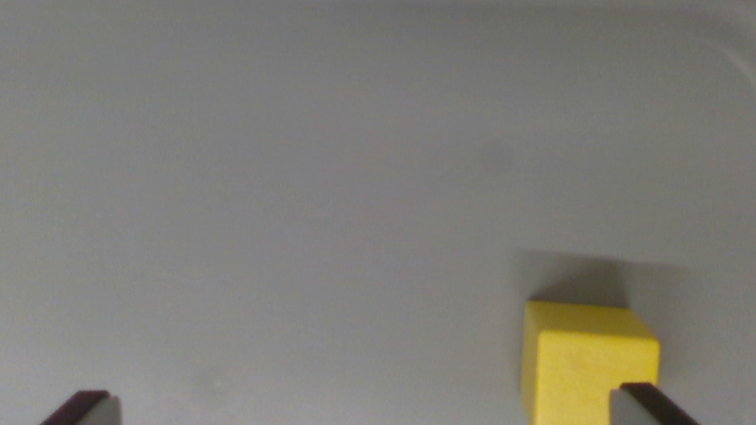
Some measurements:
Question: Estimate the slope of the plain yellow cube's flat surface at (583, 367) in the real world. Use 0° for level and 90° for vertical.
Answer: 5°.

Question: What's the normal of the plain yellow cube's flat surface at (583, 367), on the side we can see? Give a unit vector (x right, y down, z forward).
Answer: x=-0.11, y=0.06, z=-0.99

